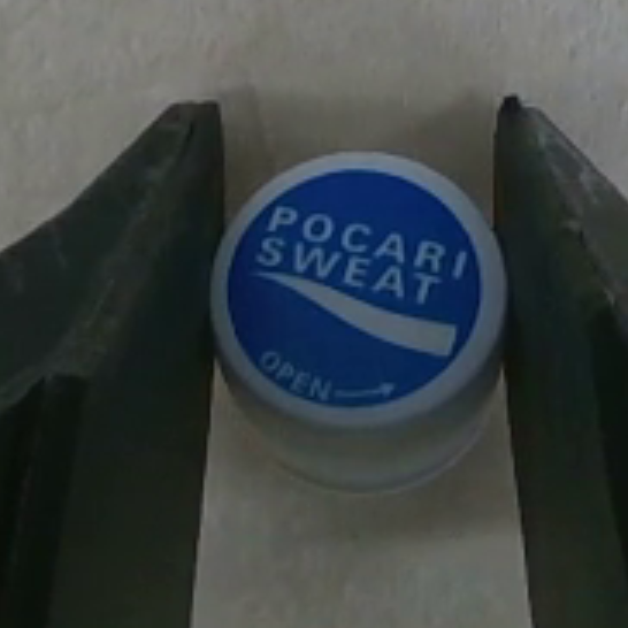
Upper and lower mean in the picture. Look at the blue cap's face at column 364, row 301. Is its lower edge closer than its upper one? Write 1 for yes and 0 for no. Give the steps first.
Normal (right, down, forward): (-0.04, -0.31, -0.95)
Result: 1
